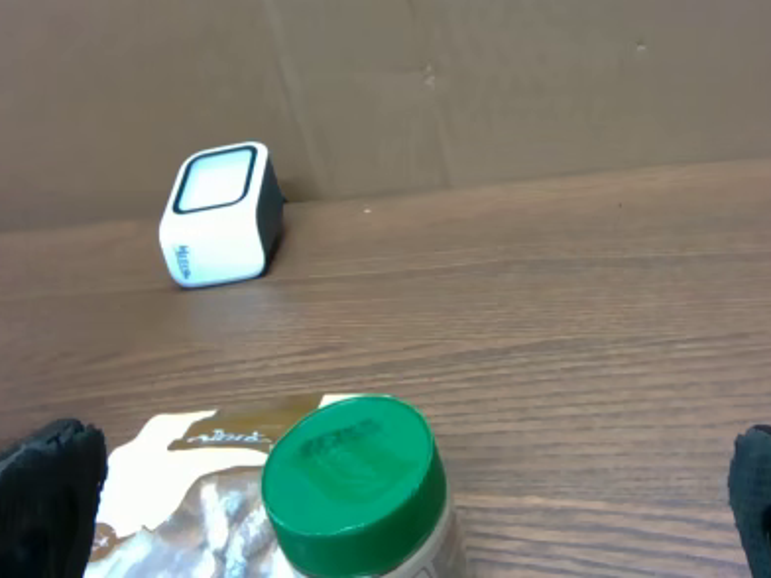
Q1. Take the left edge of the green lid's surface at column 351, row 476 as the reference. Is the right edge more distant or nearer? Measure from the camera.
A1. nearer

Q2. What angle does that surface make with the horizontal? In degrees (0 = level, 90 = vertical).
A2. 1 degree

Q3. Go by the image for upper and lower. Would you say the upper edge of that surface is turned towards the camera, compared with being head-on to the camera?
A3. no

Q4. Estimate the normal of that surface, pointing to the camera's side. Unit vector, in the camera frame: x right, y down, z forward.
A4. [-0.22, -0.82, -0.52]

